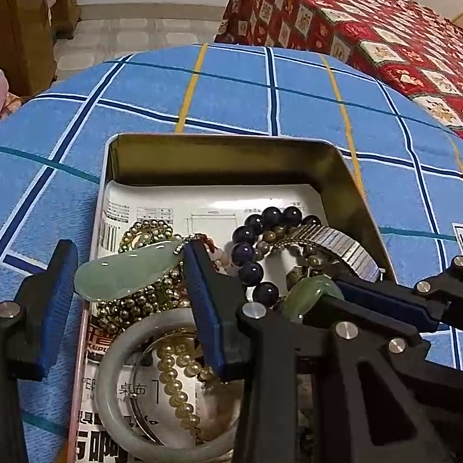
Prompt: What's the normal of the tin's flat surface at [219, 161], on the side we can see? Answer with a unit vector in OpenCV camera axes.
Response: (0.17, 0.78, -0.60)

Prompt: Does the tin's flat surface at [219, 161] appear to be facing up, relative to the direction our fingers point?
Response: nope

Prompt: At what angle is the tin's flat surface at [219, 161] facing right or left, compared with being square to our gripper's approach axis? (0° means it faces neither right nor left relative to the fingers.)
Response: left by 3 degrees

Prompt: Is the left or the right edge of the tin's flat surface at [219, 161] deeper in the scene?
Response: the right edge

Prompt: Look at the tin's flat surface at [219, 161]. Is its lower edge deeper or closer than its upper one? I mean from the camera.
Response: deeper

